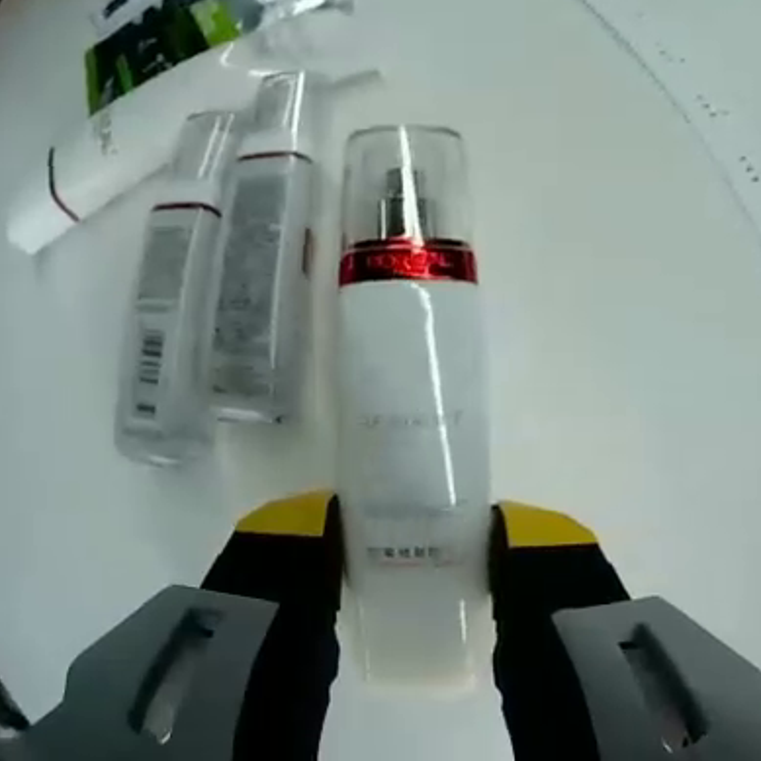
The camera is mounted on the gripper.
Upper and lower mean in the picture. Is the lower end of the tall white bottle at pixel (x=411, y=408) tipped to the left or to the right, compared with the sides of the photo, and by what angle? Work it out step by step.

Ends: lower (x=426, y=687); upper (x=400, y=124)
Result: right by 3 deg

